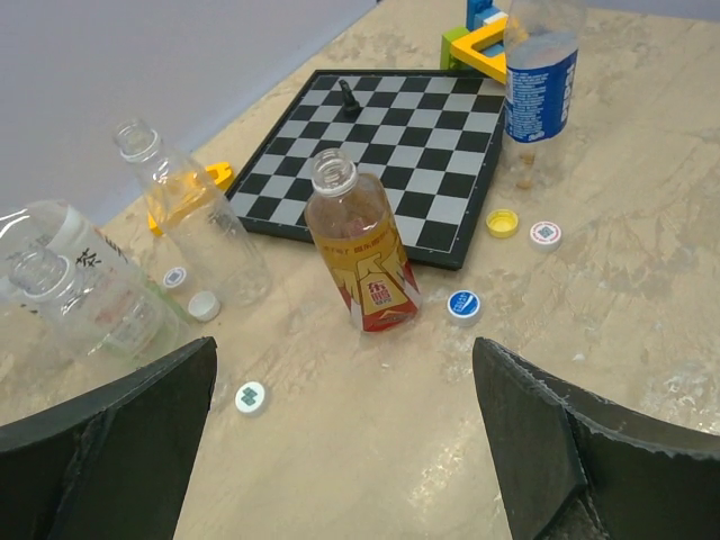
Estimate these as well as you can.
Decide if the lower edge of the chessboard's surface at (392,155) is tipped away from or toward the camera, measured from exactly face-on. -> Toward
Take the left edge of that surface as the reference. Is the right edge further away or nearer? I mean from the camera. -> Nearer
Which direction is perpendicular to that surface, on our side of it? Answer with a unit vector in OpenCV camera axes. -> (-0.24, -0.57, -0.79)
